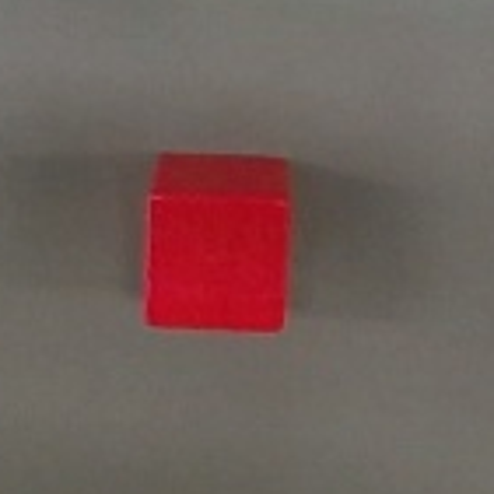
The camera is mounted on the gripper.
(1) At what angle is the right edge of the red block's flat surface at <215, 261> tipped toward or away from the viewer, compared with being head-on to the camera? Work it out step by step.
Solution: Normal (right, down, forward): [0.00, 0.30, -0.95]
Result: Toward by 1 deg
